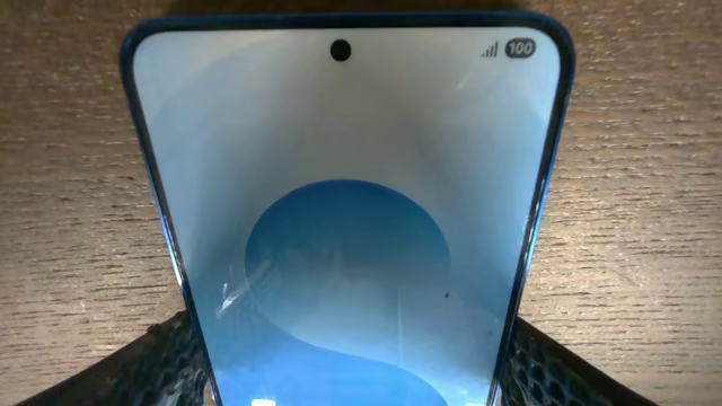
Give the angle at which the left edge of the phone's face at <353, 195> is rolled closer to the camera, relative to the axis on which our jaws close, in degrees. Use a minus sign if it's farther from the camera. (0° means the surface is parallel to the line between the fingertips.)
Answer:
0
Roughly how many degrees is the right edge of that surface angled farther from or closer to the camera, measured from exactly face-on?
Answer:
closer by 2°
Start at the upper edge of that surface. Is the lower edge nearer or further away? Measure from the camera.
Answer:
further away
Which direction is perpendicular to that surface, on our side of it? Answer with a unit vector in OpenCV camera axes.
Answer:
x=-0.01, y=0.42, z=-0.91
